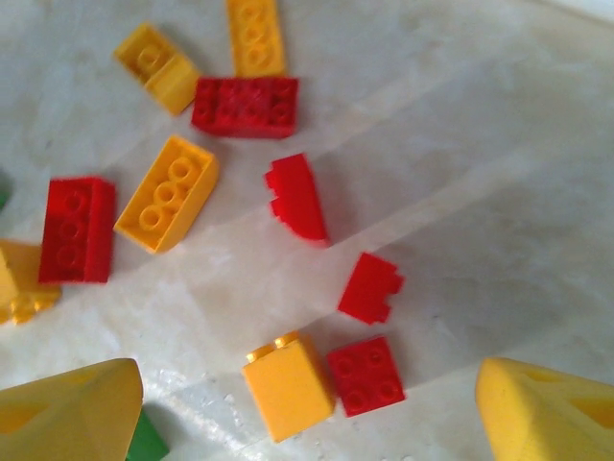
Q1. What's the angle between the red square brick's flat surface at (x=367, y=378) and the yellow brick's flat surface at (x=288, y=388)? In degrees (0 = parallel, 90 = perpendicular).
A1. 4°

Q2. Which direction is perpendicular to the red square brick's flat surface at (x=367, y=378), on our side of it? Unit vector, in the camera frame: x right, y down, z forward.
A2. (-0.15, -0.25, -0.96)

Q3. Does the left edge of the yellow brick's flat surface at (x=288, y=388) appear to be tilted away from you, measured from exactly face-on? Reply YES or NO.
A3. YES

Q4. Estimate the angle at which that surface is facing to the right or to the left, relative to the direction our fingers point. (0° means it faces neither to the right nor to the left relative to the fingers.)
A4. to the left by 9°

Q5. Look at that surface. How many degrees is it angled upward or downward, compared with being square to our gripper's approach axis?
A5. upward by 36°

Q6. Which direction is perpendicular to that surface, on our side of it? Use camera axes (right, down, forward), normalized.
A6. (-0.13, -0.18, -0.97)

